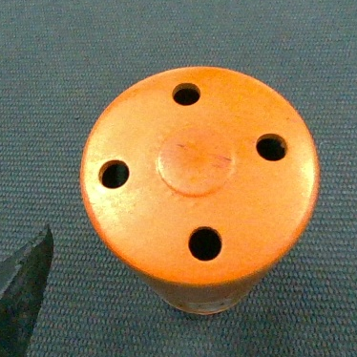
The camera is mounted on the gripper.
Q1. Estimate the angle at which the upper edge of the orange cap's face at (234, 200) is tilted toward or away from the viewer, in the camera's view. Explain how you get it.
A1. Normal (right, down, forward): x=-0.04, y=-0.35, z=-0.94
Result: 17° away

